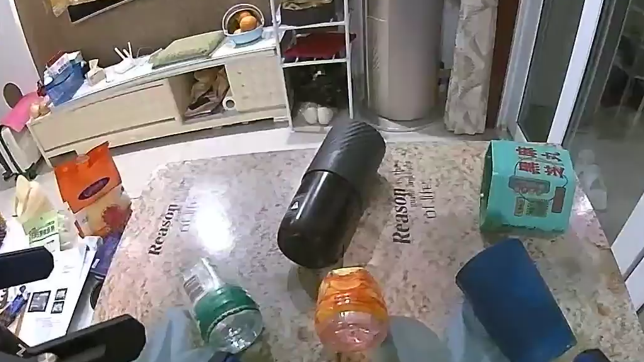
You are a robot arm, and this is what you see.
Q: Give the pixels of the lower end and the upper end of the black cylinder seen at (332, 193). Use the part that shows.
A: (303, 266) and (363, 122)
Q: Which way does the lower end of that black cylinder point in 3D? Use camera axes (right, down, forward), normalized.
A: x=-0.35, y=0.78, z=-0.52
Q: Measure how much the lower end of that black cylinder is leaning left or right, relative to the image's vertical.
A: 23° left.
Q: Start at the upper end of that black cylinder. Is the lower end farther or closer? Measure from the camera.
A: Closer.
